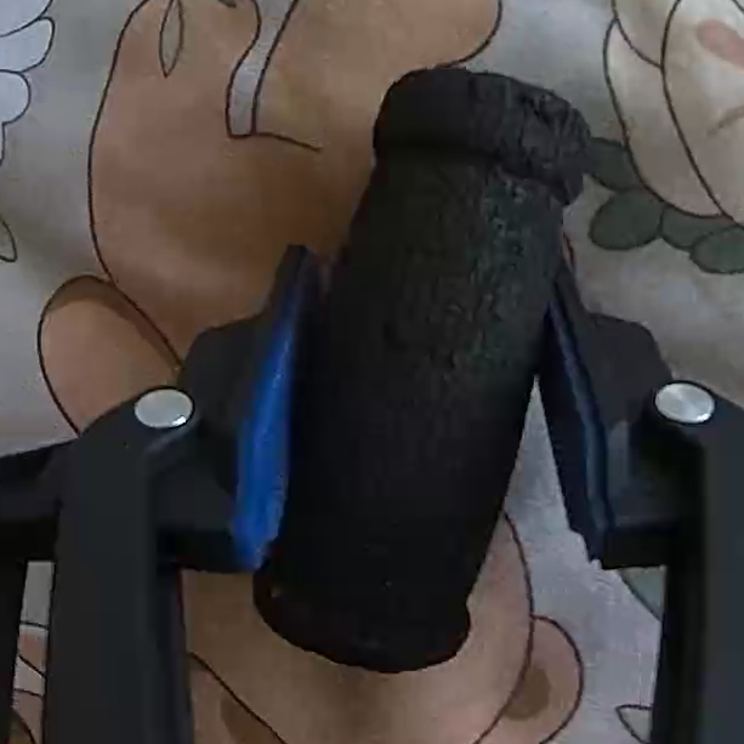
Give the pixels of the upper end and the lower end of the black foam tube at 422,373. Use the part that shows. 481,72 and 356,666
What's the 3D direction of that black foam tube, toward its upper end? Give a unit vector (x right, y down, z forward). (0.21, -0.98, -0.05)
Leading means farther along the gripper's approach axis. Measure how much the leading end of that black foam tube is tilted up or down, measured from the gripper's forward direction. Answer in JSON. {"direction": "up", "degrees": 55}
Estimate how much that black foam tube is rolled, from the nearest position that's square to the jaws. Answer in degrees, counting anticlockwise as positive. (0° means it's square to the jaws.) -14
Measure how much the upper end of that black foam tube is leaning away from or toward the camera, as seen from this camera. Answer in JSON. {"direction": "toward", "degrees": 2}
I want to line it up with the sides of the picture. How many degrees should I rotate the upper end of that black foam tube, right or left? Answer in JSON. {"turn": "left", "degrees": 12}
